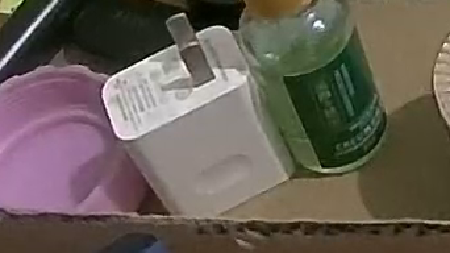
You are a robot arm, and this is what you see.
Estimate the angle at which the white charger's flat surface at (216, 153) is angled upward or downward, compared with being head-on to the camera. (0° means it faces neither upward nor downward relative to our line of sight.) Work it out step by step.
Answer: Normal (right, down, forward): [0.31, 0.64, -0.70]
Result: Downward by 44°
